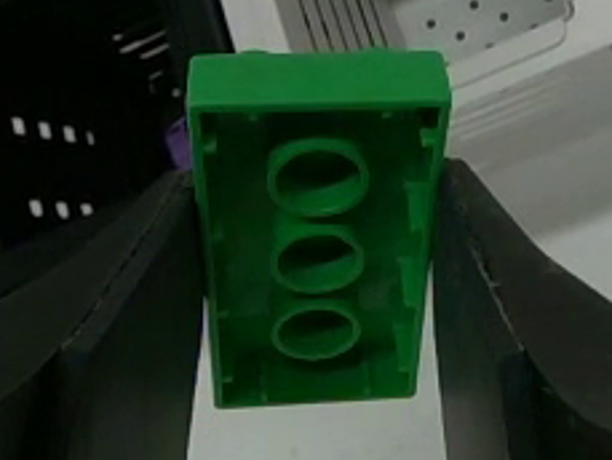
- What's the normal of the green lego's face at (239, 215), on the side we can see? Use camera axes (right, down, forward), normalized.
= (0.07, 0.67, -0.74)
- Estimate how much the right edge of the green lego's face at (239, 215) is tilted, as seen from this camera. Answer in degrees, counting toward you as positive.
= -1
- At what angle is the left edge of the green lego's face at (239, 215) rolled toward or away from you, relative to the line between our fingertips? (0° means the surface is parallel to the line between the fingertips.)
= 6 deg toward me.
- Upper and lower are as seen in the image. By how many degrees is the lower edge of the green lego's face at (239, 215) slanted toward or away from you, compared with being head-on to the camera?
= 41 deg away from me.
